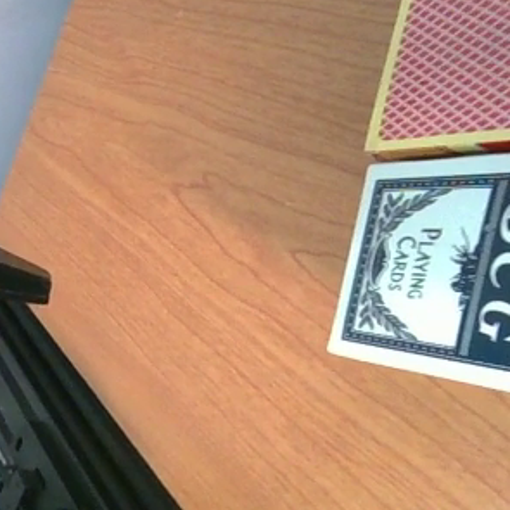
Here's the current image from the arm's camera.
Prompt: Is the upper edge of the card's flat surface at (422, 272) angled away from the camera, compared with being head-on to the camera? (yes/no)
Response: Yes.

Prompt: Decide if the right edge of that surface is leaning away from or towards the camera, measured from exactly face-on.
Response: Towards the camera.

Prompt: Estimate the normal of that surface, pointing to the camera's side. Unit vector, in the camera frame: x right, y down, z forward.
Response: x=-0.69, y=-0.19, z=-0.70

